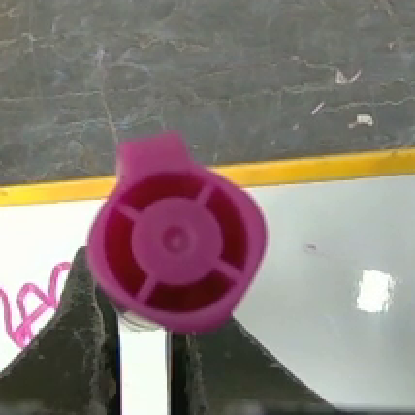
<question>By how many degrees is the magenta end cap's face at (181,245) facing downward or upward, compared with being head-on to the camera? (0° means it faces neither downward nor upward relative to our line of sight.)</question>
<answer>12° down</answer>
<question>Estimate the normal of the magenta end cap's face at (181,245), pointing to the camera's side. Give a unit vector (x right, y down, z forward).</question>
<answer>[0.03, 0.15, -0.99]</answer>
